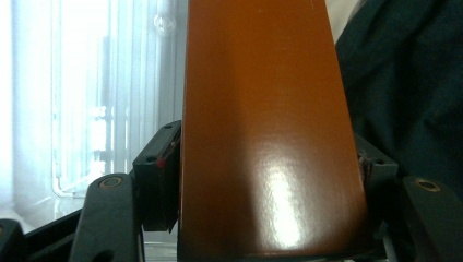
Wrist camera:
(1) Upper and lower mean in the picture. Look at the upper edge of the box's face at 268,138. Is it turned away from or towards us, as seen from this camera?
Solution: away
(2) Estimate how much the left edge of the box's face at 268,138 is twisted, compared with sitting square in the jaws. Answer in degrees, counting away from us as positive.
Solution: -3
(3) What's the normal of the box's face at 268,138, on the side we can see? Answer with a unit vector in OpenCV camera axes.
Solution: (0.04, -0.31, -0.95)
